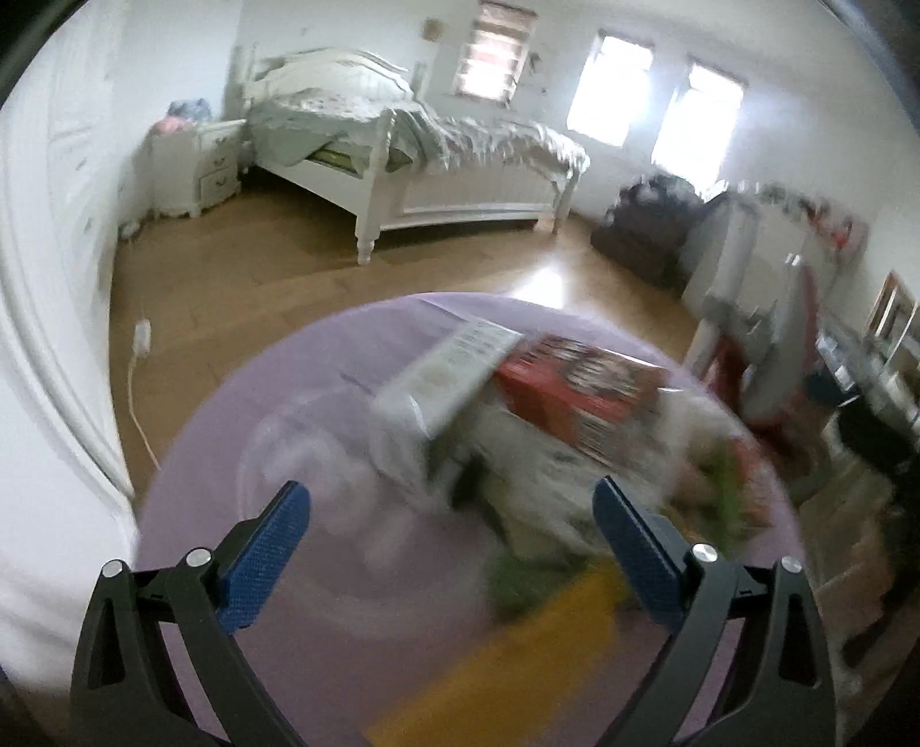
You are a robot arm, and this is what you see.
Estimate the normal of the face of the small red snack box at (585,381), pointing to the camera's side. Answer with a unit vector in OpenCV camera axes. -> [-0.11, -0.75, -0.65]
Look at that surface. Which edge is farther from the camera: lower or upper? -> The upper edge
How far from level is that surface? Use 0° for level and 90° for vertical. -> 21 degrees
